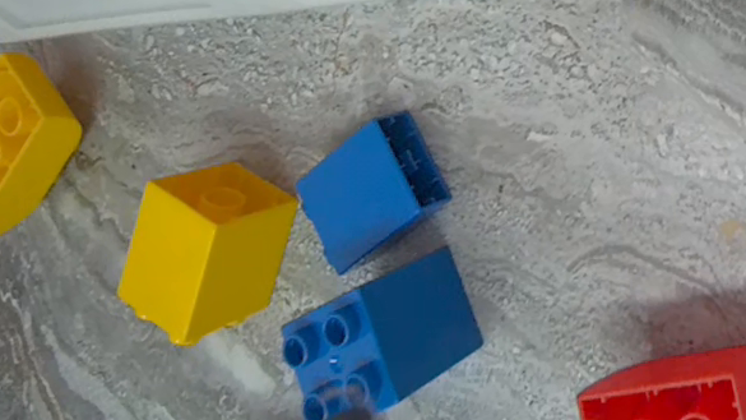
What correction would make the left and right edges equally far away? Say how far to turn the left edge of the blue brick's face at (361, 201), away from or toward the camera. Turn it toward the camera by 43°
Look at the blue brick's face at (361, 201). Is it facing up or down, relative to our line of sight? Down
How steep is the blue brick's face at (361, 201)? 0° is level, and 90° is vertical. 0°
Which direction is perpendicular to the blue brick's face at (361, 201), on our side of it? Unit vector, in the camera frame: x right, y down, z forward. [-0.66, 0.21, -0.72]
